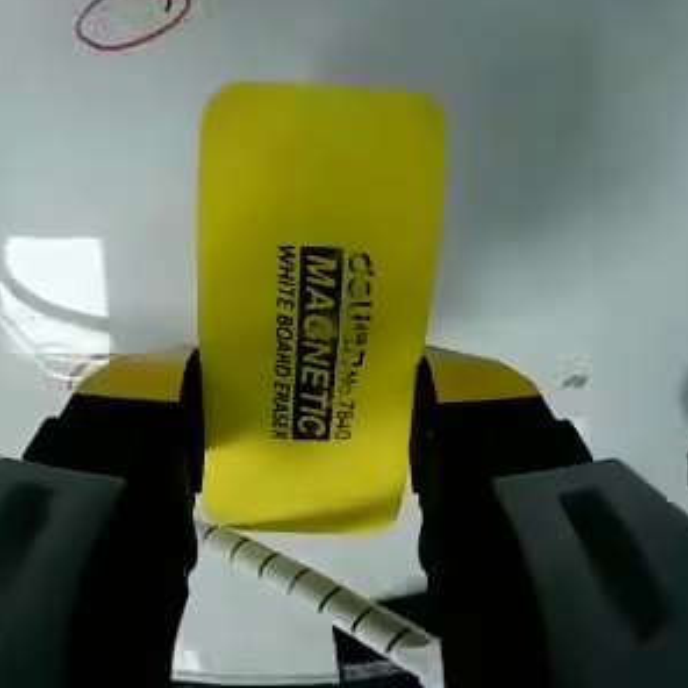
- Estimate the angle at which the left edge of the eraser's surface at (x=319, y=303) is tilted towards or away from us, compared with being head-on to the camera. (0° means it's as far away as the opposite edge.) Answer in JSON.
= {"direction": "towards", "degrees": 2}
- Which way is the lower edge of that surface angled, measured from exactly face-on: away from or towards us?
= away
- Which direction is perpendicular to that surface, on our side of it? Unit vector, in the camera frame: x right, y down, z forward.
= (0.07, 0.37, -0.93)
